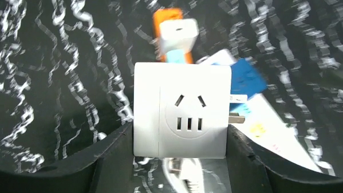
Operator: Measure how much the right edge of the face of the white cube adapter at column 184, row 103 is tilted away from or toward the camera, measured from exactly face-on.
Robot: 0°
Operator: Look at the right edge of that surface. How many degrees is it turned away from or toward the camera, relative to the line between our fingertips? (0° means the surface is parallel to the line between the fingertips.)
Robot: 0°
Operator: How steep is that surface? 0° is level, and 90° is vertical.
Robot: 22°
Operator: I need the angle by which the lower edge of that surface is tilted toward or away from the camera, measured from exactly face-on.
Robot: away by 5°
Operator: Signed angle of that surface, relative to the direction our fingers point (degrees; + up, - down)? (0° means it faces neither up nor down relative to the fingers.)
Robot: 45
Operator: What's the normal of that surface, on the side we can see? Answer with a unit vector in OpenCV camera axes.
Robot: (-0.05, 0.05, -1.00)
